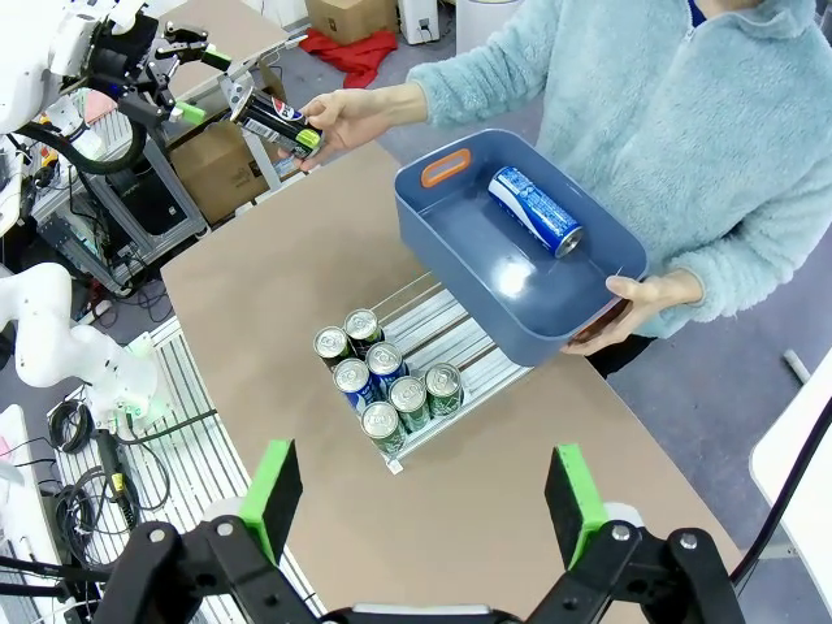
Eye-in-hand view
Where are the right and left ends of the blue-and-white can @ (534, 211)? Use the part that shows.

(575, 246) and (493, 176)

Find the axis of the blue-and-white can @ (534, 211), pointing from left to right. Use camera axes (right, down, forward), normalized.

[0.61, 0.68, -0.40]

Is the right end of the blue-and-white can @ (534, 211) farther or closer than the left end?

closer

